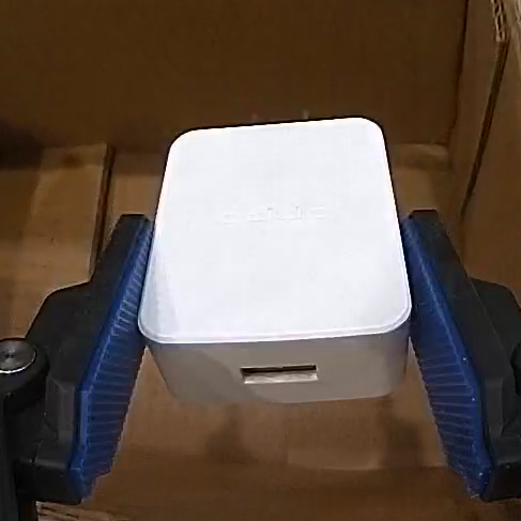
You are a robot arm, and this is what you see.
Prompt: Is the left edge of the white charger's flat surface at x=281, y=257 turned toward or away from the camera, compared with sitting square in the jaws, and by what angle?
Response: away by 6 degrees

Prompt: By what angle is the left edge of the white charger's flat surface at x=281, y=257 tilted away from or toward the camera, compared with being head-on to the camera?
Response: away by 6 degrees

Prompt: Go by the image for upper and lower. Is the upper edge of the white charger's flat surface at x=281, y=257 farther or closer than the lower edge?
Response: farther

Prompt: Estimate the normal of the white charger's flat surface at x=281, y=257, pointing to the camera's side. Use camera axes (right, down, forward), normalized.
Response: (-0.11, -0.55, -0.82)

